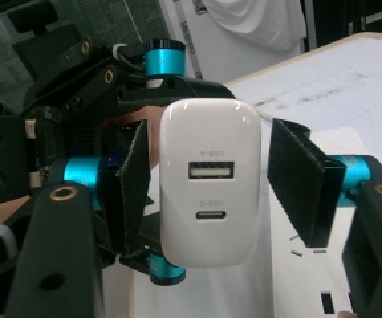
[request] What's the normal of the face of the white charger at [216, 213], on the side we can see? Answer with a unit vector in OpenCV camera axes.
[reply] x=0.17, y=0.01, z=-0.98
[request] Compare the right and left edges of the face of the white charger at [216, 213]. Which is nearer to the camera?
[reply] left
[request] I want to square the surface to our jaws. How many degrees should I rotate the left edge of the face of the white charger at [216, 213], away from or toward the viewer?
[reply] turn it away from the viewer by 9°
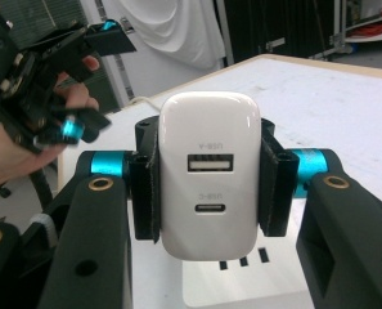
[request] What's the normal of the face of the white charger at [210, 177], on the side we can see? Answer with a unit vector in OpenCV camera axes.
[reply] x=0.01, y=0.11, z=-0.99
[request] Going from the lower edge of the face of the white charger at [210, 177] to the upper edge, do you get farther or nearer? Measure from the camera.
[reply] nearer
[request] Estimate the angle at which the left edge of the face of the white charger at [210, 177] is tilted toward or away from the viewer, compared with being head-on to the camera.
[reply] toward by 4°
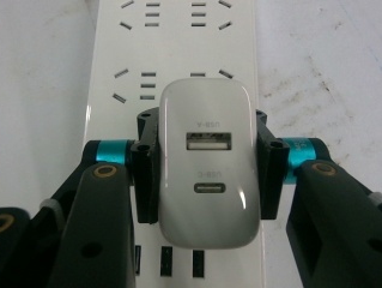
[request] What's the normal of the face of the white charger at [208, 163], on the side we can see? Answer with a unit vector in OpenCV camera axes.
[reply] x=0.04, y=-0.19, z=-0.98
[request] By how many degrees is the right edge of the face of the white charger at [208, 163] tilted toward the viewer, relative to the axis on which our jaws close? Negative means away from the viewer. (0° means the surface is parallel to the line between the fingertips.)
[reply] 1
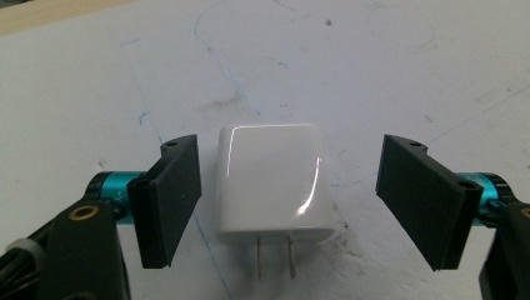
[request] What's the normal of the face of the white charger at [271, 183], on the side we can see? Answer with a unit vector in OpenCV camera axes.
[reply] x=0.02, y=-0.51, z=-0.86
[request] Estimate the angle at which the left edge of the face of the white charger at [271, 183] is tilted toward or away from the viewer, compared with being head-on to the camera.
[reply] toward by 2°
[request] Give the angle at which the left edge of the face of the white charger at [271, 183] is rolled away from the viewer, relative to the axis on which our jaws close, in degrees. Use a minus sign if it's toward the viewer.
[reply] -1
